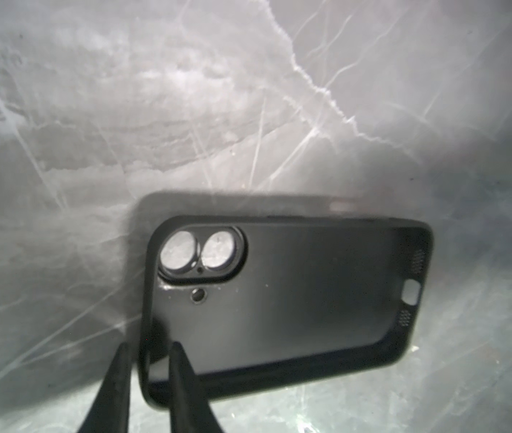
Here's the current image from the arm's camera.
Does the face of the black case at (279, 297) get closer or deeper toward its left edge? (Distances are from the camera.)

Closer.

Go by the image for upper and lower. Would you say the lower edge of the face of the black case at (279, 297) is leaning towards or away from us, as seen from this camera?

Away.

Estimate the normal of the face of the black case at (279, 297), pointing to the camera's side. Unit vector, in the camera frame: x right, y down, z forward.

(0.60, 0.17, -0.78)

